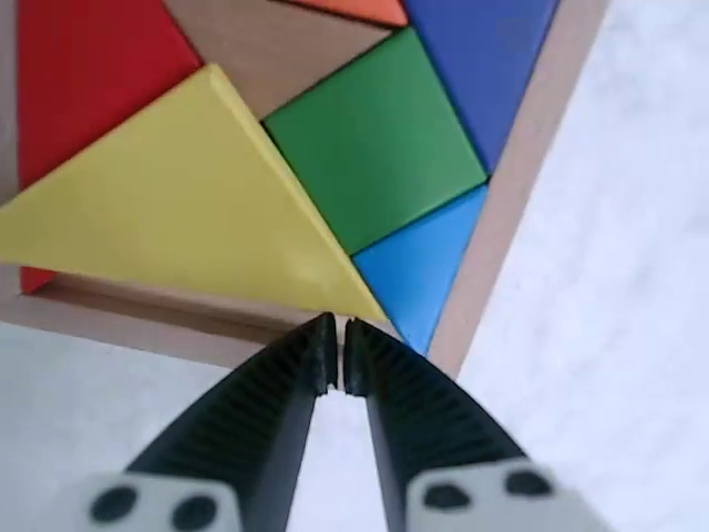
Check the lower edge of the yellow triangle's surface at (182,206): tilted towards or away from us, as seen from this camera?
away from us
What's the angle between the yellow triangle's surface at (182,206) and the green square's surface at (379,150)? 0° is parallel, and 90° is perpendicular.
6 degrees
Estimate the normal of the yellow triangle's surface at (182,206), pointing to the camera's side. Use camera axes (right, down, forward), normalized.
[-0.03, 0.47, -0.88]
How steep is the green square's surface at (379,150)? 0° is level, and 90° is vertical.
1 degree
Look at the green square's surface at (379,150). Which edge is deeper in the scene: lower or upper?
the lower edge
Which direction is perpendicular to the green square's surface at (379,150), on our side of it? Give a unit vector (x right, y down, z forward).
[-0.03, 0.38, -0.92]
